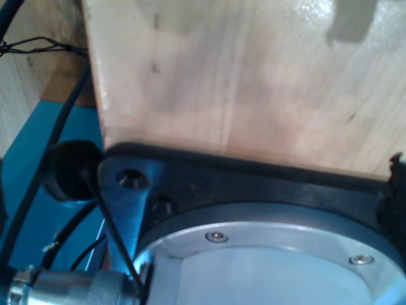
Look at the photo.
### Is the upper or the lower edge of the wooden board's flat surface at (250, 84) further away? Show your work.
Normal (right, down, forward): [-0.11, 0.71, -0.70]
Result: lower

